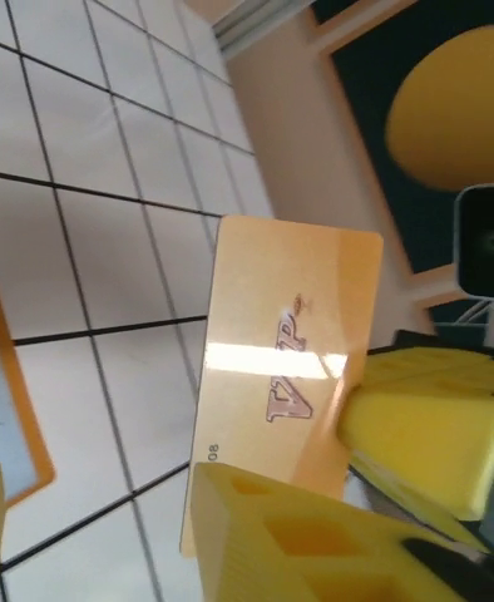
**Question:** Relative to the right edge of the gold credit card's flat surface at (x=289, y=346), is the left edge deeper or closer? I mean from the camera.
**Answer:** closer

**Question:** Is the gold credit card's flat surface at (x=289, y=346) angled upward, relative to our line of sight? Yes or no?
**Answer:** no

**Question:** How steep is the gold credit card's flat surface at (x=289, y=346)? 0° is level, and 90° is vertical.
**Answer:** 39°

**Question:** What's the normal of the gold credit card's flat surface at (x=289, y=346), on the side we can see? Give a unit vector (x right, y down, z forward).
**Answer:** x=0.56, y=0.13, z=-0.82

